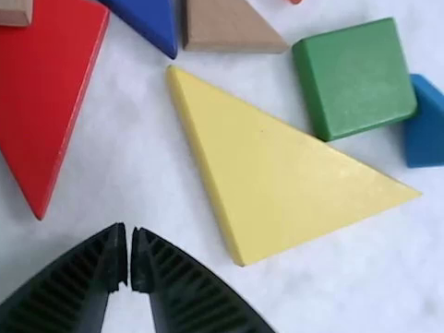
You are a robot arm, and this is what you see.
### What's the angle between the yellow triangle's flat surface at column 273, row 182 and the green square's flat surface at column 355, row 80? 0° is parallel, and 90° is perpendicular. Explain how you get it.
Normal (right, down, forward): [0.28, -0.07, -0.96]
Other normal: [0.24, -0.06, -0.97]
Result: 2 deg

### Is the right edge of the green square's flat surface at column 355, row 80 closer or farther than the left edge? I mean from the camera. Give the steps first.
Normal (right, down, forward): [0.24, -0.06, -0.97]
Result: farther

